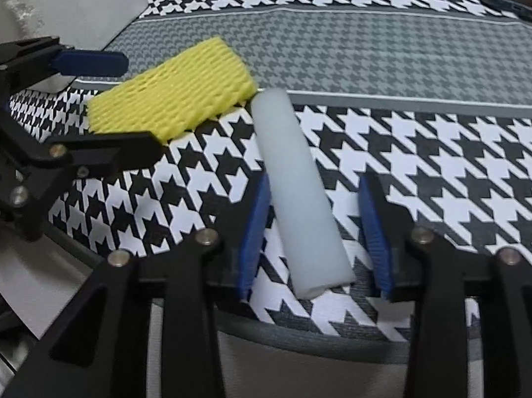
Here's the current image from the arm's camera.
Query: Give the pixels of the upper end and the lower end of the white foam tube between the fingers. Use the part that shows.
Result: x=268, y=89 and x=329, y=293
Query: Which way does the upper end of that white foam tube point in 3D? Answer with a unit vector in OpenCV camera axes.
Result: [-0.18, -0.85, 0.50]
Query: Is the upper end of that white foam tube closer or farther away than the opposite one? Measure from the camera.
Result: farther away
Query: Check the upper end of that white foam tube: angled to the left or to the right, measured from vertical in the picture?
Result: left
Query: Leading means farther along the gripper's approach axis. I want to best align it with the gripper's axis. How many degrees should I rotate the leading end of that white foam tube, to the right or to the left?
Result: turn it 18° right
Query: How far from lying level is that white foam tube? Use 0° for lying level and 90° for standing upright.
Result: 0°
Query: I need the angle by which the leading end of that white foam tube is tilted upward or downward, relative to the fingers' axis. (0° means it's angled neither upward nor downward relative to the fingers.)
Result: 28° up
